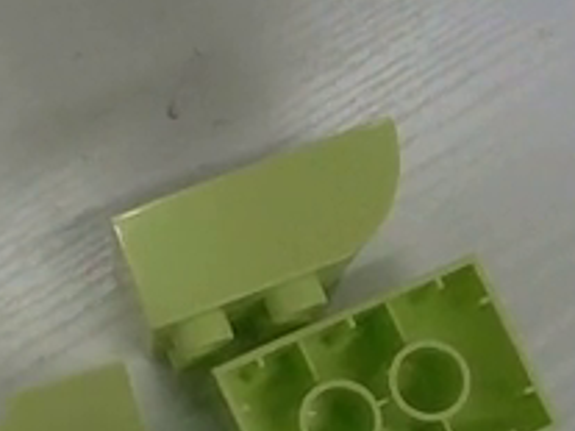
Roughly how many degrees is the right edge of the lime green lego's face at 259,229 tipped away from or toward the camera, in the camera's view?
6 degrees away

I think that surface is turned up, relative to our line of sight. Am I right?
yes

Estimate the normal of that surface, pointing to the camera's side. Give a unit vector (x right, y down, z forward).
x=0.13, y=-0.29, z=-0.95

